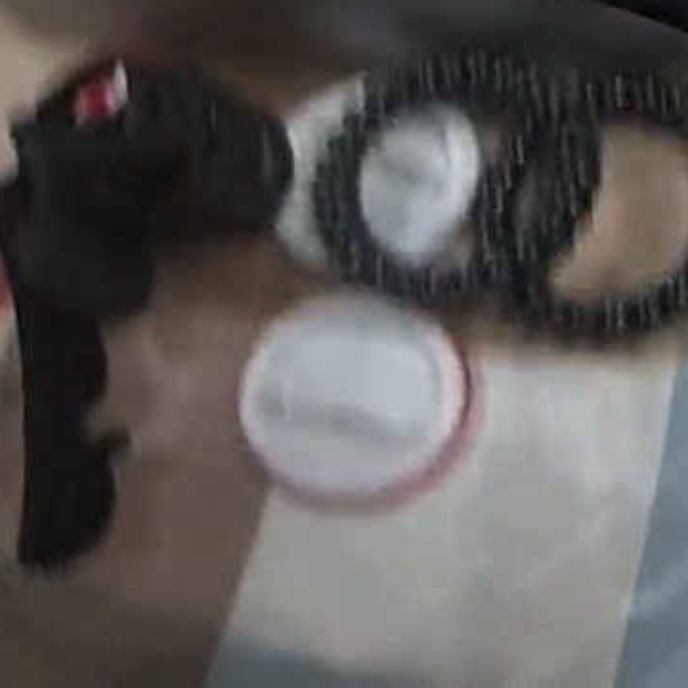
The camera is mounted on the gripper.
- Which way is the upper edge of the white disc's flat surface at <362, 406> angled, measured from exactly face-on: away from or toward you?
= Away.
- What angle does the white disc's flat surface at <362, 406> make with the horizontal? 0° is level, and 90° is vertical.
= 1°.
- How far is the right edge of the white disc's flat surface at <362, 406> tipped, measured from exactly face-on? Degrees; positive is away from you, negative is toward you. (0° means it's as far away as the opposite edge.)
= -19
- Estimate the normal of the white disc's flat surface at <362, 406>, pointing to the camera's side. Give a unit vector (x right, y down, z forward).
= (-0.32, -0.27, -0.91)
